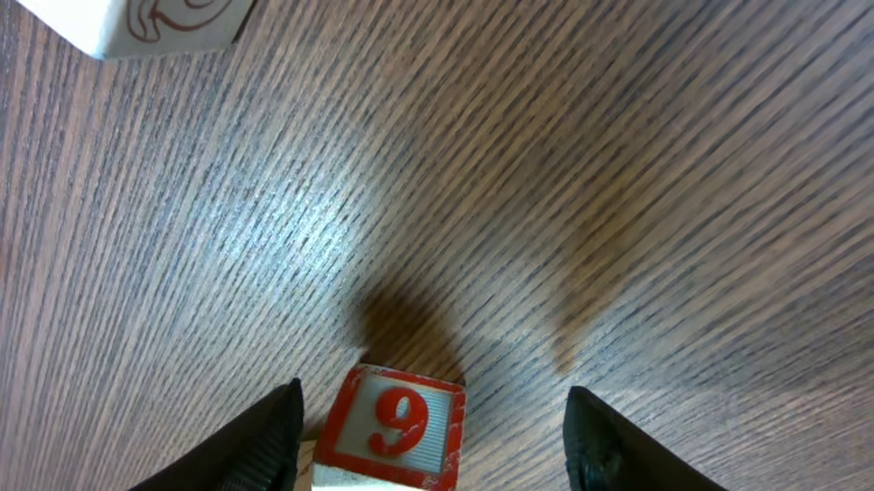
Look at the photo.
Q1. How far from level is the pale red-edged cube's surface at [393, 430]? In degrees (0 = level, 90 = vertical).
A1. 87°.

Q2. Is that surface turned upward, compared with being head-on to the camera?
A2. Yes.

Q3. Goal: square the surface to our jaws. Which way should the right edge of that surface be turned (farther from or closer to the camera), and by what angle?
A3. Turn it closer to the camera by 8°.

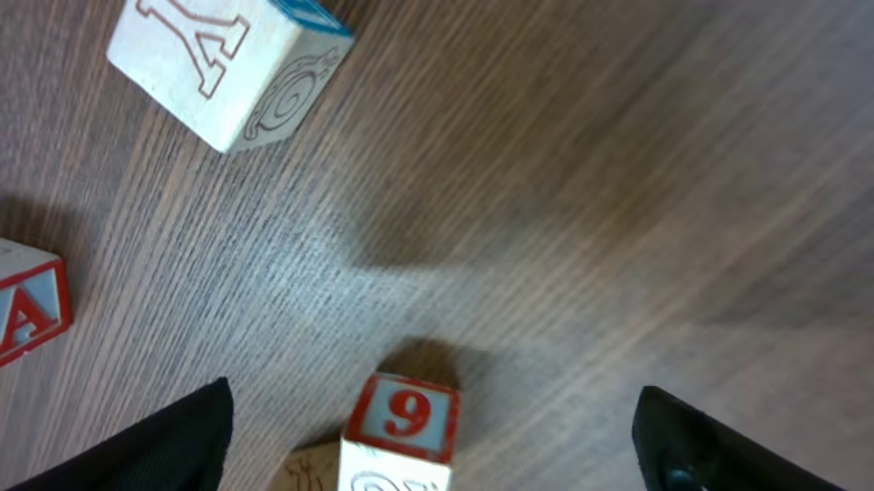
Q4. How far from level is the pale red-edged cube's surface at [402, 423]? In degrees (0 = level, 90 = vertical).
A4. 88°.

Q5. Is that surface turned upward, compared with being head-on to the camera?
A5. Yes.

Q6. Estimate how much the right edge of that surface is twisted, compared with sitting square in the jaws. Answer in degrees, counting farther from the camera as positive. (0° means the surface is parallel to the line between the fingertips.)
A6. 8

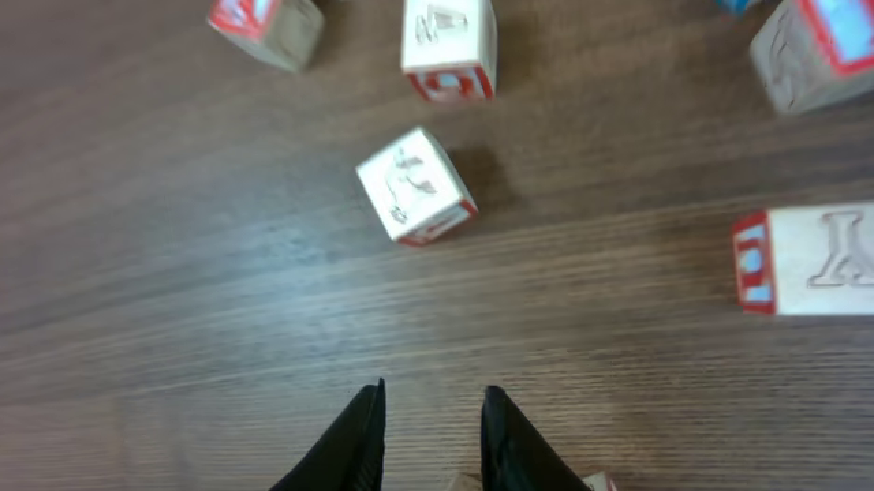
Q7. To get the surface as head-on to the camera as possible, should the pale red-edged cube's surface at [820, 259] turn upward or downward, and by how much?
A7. Turn it downward by 1°.

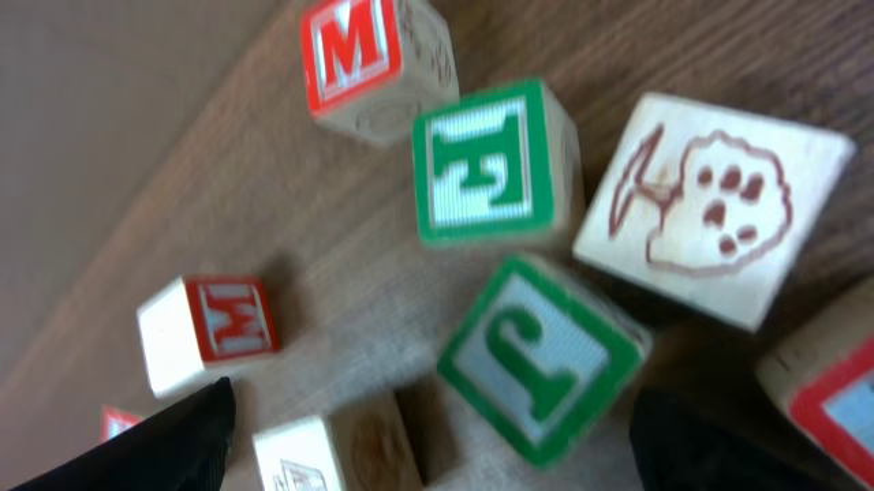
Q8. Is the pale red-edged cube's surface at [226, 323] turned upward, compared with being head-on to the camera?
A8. Yes.

